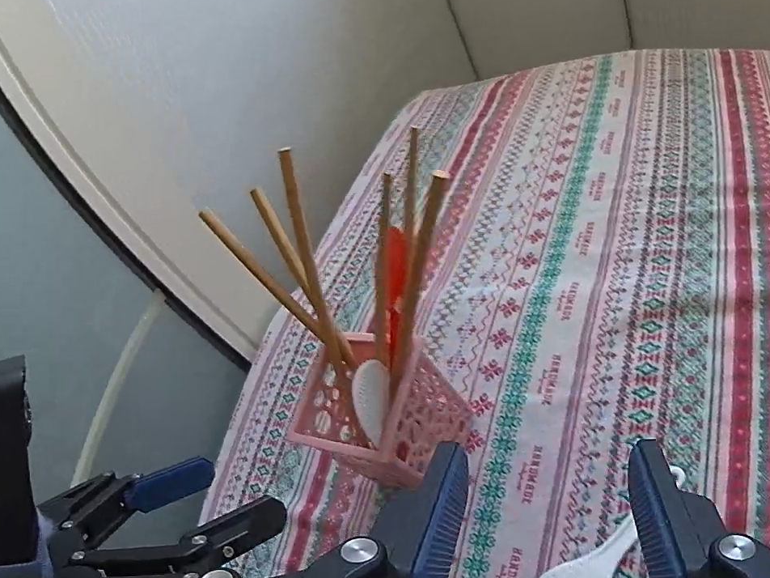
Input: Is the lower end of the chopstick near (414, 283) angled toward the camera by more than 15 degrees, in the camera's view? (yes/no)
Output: No
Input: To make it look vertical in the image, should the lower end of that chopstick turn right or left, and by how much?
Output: Turn it right by 12 degrees
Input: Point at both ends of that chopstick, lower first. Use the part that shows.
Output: (393, 397) and (440, 170)
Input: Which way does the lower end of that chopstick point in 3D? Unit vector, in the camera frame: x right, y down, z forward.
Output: [-0.12, 0.79, 0.59]
